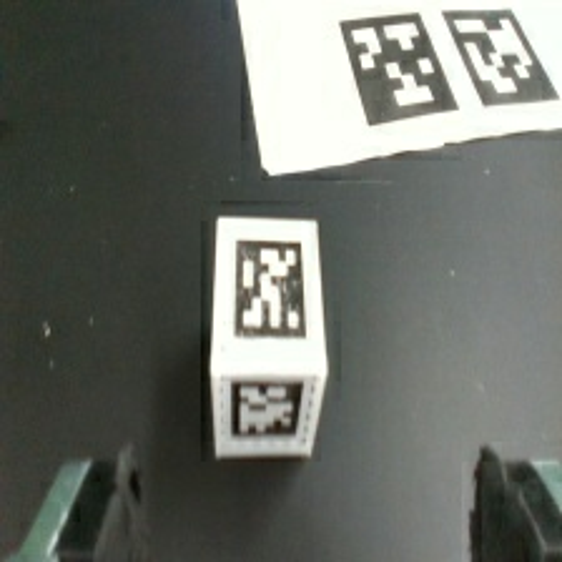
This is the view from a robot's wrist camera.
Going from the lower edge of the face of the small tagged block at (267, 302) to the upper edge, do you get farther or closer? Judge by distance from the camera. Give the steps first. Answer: Normal (right, down, forward): [0.08, -0.62, -0.78]
Result: farther
